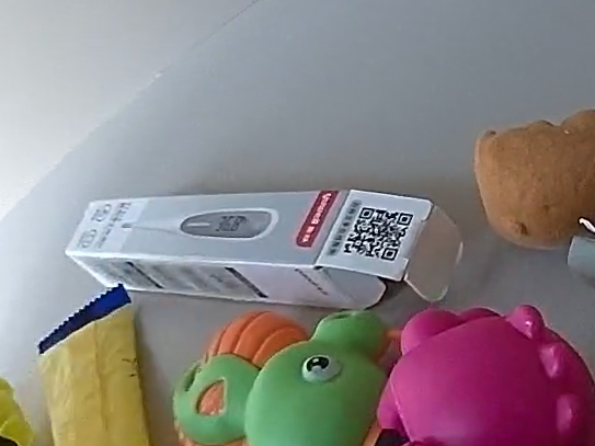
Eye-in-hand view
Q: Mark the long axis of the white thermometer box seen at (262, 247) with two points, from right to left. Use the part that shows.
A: (460, 248) and (67, 248)
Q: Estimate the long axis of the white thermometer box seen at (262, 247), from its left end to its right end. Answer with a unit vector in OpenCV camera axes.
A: (0.76, -0.02, -0.65)
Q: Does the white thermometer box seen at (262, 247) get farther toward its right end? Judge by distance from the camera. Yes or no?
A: No
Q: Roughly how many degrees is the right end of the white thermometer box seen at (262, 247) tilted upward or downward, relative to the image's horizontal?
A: 0°
